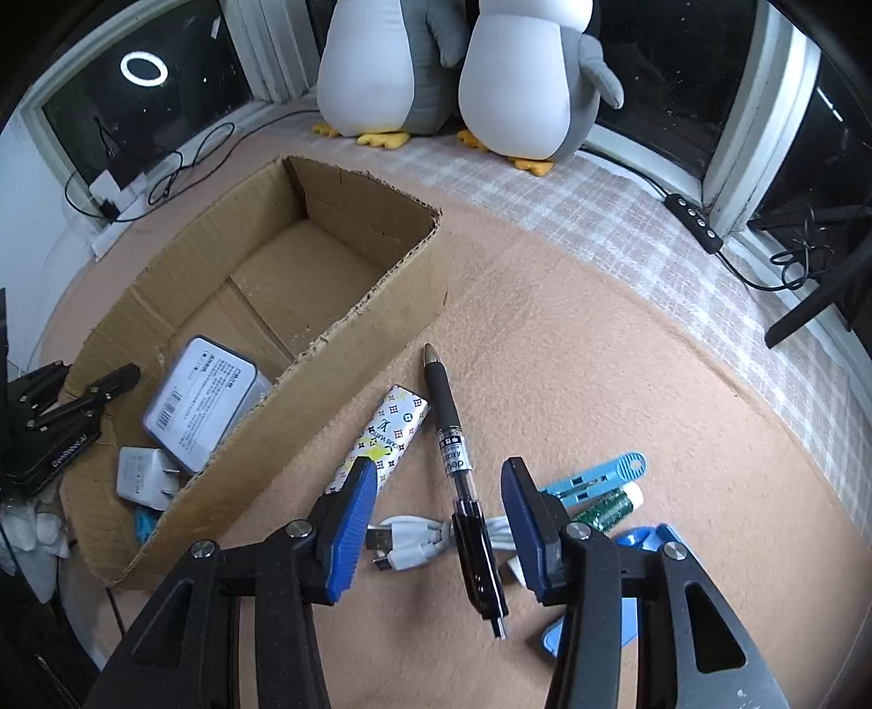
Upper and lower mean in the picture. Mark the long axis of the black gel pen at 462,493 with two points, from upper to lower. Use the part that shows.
429,343 and 495,640
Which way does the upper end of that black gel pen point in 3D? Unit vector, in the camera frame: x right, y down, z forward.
x=-0.18, y=-0.76, z=0.63
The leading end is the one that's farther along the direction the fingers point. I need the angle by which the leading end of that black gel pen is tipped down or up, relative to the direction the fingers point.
Up by 40°.
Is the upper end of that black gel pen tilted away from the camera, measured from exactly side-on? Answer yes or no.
Yes.
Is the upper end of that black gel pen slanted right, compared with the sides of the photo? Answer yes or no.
No.
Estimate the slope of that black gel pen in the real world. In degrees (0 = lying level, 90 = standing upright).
11°.
